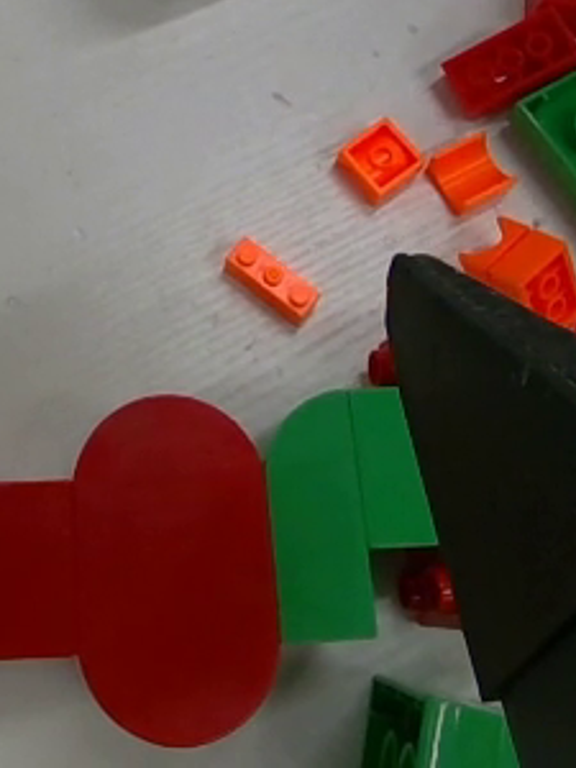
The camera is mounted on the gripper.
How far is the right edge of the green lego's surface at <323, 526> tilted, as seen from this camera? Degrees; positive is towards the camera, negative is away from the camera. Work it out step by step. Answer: Normal (right, down, forward): [0.16, -0.18, -0.97]
Result: -11
